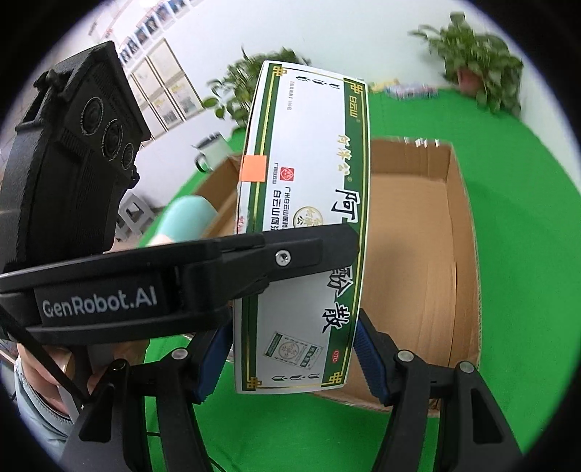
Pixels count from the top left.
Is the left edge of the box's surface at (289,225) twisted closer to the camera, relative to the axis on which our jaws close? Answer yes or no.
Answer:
yes
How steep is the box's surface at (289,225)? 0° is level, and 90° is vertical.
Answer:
53 degrees
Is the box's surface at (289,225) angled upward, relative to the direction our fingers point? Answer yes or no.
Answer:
yes
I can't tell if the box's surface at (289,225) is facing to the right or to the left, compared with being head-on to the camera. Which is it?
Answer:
to the right
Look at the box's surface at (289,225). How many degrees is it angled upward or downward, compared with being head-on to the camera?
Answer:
2 degrees upward
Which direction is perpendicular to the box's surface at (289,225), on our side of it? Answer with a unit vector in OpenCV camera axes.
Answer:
x=0.17, y=0.01, z=-0.99
